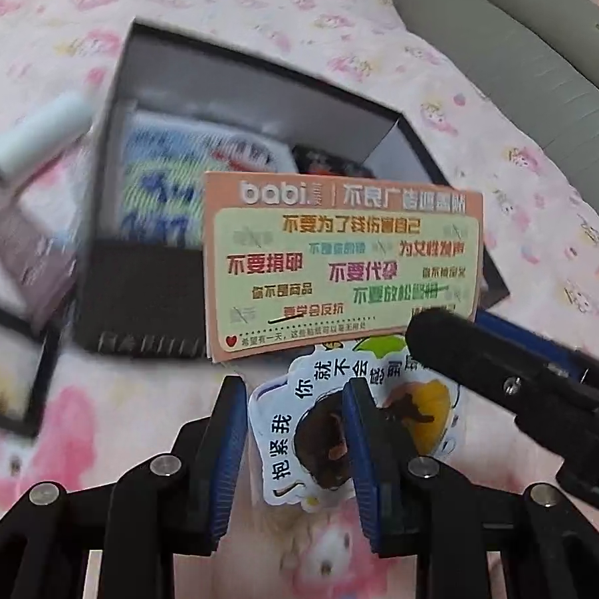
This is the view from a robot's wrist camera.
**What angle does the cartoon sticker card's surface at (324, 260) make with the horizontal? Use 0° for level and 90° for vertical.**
39°

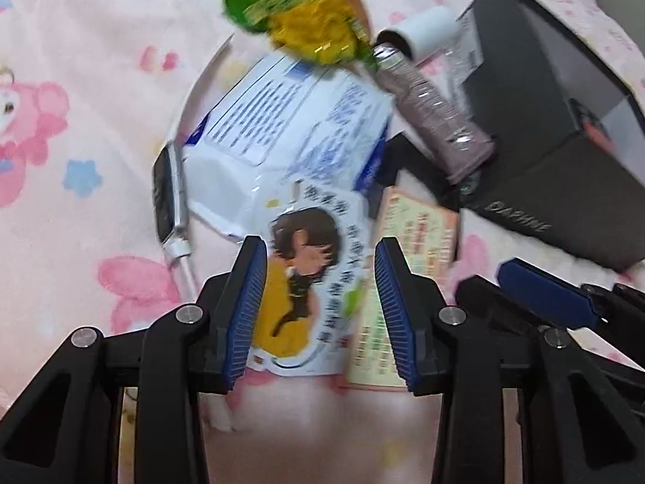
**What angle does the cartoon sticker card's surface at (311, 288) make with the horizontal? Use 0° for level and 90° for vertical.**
15°

